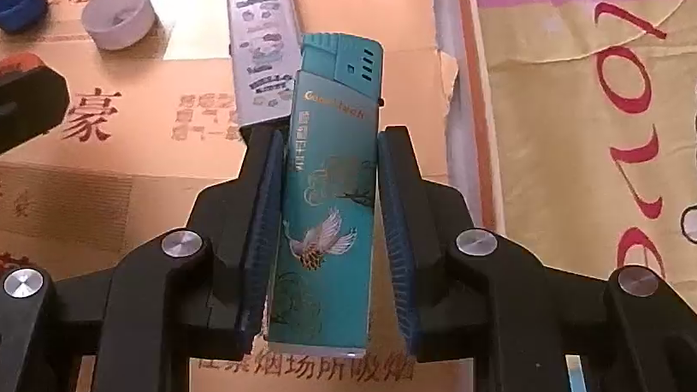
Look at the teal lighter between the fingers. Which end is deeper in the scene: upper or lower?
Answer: the upper end
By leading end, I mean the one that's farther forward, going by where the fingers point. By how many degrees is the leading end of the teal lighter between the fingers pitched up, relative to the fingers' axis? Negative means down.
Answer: 38
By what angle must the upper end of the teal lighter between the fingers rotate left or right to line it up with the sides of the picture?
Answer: turn it 3 degrees left
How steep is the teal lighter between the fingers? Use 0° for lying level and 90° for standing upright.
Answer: 5 degrees
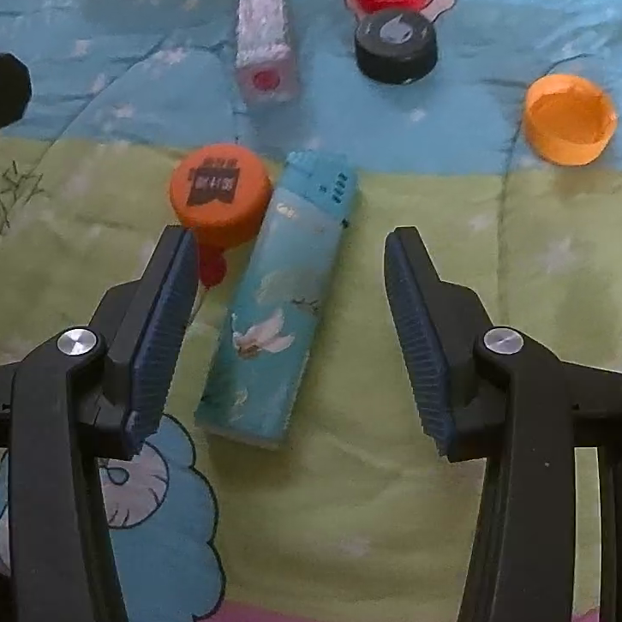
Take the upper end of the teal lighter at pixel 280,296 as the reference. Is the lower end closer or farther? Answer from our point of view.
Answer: closer
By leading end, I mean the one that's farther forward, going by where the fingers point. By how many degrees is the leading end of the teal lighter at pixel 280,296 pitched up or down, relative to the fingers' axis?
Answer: 35 degrees up
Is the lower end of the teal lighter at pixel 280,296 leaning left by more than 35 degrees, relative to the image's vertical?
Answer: no
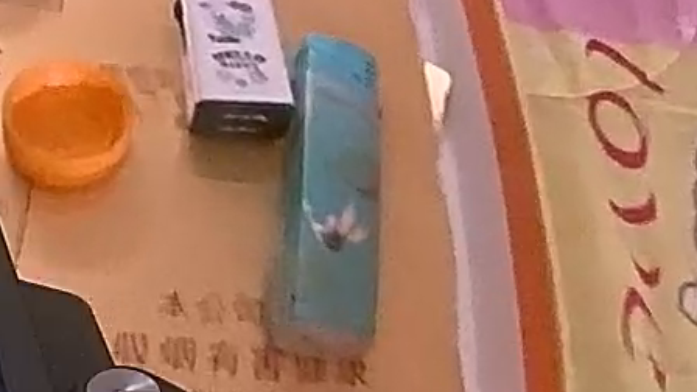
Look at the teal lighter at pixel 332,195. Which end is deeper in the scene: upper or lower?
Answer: the upper end
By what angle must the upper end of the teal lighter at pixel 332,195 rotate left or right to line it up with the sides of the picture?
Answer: turn it 5 degrees left
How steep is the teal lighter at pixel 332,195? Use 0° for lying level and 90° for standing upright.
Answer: 2 degrees
